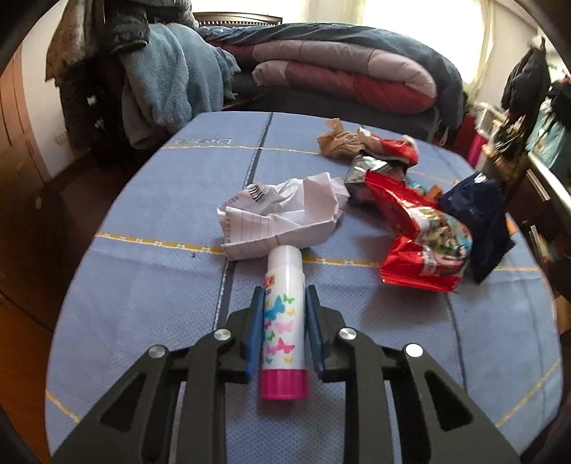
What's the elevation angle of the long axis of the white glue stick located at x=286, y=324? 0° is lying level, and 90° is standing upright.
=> 4 deg.
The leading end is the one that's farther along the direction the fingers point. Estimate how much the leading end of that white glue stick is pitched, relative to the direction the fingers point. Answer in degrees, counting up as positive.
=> 39
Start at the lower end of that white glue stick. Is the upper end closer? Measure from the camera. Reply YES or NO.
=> NO
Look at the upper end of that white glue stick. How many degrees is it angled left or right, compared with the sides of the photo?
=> Right by 1 deg.
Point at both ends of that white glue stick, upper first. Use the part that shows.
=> x=287, y=246 and x=284, y=400
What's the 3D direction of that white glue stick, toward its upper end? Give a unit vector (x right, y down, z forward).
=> [0.02, -0.79, 0.61]
